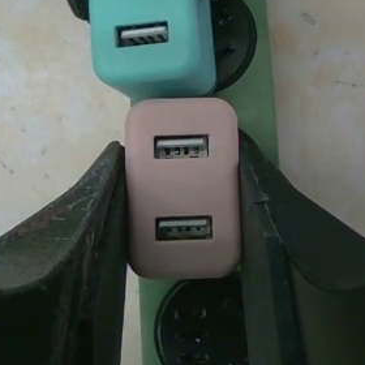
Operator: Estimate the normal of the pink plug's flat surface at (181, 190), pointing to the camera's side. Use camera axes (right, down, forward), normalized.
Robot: [-0.02, 0.04, -1.00]
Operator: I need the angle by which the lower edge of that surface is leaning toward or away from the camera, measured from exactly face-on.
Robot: Away from the camera by 3°.
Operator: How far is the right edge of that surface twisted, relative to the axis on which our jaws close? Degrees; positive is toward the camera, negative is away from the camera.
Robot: 0
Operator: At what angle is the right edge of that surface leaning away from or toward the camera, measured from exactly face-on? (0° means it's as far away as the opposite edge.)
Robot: Toward the camera by 1°.
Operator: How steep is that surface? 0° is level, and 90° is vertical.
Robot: 2°.
